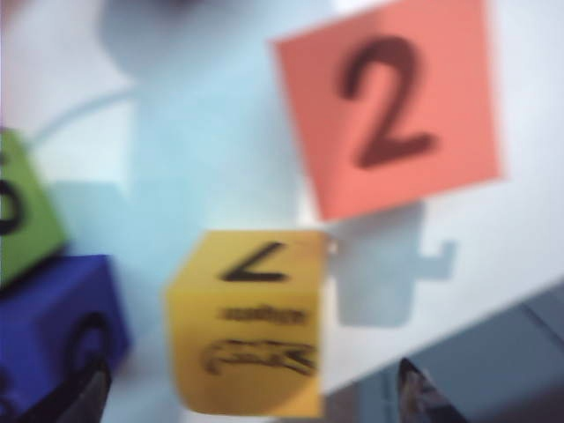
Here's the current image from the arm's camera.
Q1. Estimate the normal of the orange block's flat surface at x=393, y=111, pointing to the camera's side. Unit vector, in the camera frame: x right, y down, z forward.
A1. [-0.09, 0.34, -0.94]

